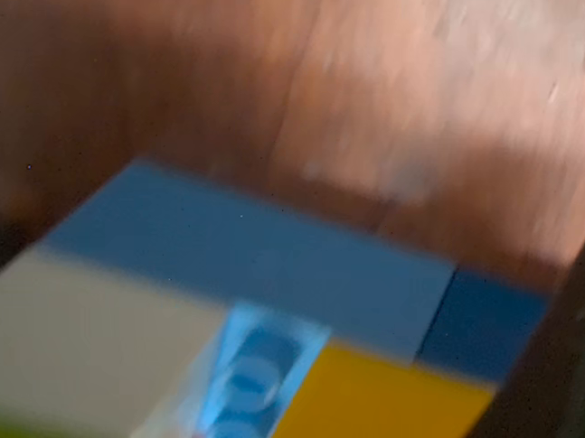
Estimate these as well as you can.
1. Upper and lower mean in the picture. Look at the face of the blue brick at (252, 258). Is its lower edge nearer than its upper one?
yes
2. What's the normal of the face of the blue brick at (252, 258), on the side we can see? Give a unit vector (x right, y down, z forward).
(0.10, -0.63, -0.77)
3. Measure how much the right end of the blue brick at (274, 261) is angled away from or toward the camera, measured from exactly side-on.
toward the camera by 14 degrees
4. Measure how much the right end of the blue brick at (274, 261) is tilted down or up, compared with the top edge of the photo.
down by 19 degrees
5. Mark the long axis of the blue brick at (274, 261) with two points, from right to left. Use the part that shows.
(434, 315) and (81, 195)
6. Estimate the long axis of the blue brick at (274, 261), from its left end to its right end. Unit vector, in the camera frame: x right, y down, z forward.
(0.87, 0.43, -0.23)
